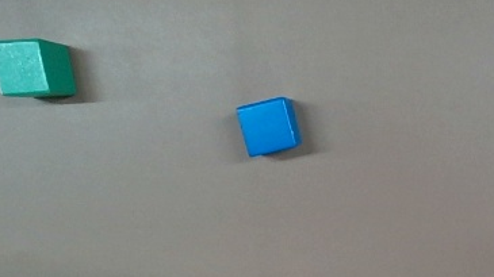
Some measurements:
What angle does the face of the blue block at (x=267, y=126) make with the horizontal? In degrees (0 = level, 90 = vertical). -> 0°.
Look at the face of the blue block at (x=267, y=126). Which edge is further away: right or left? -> The left edge.
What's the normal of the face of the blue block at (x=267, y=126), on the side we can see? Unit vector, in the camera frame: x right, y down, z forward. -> (-0.22, 0.04, -0.97)
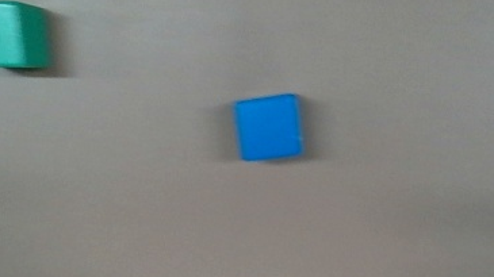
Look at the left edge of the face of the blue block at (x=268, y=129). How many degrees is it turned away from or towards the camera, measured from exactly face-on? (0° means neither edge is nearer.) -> Away from the camera by 4°.
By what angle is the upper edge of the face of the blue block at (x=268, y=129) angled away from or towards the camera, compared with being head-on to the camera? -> Towards the camera by 5°.
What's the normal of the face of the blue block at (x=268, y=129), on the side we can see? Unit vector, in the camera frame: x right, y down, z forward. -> (-0.11, 0.11, -0.99)
